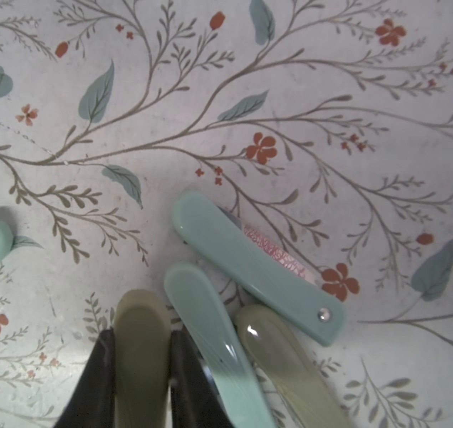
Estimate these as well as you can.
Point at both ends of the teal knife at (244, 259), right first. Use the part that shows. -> (337, 336) and (175, 202)
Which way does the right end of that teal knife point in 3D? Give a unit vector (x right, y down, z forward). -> x=0.75, y=0.61, z=0.27
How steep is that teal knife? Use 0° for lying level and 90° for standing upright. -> 2 deg
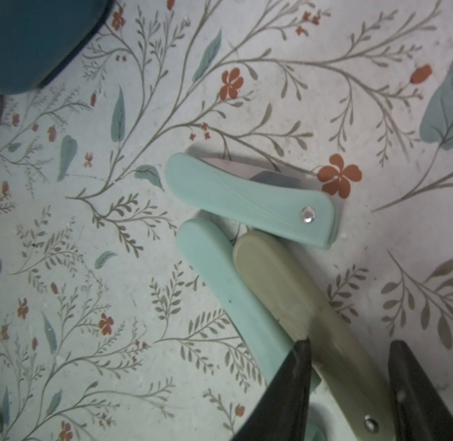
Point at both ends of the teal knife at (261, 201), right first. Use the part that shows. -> (338, 227) and (164, 168)
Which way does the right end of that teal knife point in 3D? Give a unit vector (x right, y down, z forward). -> x=0.68, y=0.28, z=-0.68
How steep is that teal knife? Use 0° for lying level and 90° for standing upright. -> 0 deg
